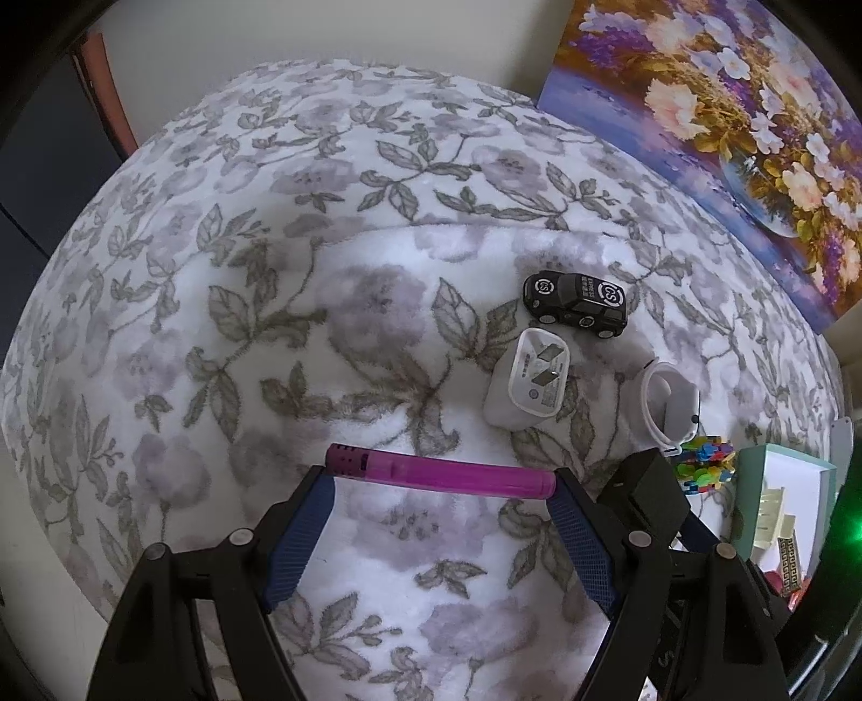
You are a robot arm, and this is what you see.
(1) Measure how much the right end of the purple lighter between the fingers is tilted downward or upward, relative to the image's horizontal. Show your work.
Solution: Ends: right [555, 487]; left [325, 458]
Result: Downward by 7°.
